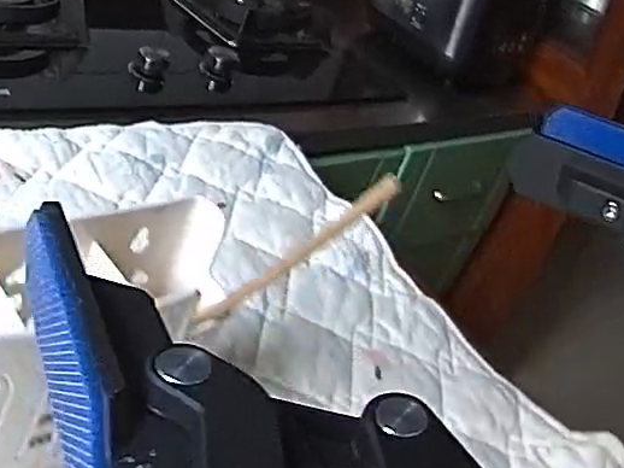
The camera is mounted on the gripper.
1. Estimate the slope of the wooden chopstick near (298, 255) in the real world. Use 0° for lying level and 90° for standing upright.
63 deg
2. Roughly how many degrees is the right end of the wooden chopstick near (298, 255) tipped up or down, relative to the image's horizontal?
36 deg up
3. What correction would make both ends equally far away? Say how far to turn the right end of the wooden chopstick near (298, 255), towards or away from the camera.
turn it 37 deg away from the camera
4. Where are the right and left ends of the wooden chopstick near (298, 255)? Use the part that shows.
(398, 179) and (194, 326)
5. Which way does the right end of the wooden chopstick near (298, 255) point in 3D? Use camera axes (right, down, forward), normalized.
(0.68, -0.48, -0.56)
